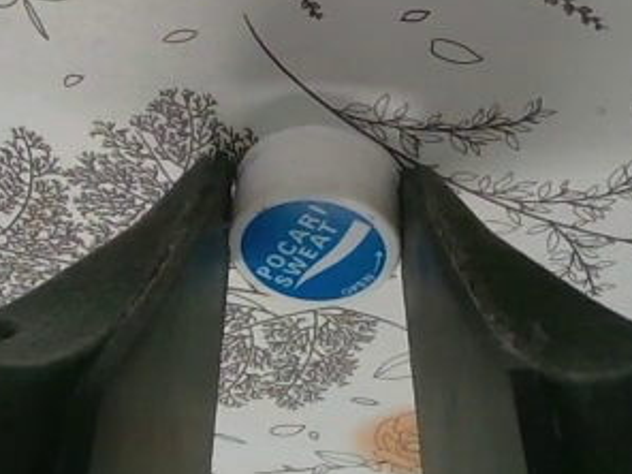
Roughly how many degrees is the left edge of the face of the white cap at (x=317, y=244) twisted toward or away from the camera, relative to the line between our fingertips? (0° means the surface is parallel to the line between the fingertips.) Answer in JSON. {"direction": "away", "degrees": 2}
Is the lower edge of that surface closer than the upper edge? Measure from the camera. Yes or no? No.
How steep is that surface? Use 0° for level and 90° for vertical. 2°.
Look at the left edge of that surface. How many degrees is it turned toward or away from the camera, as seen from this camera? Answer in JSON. {"direction": "away", "degrees": 4}
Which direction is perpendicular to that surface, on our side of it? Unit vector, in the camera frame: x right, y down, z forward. x=-0.05, y=0.72, z=-0.69
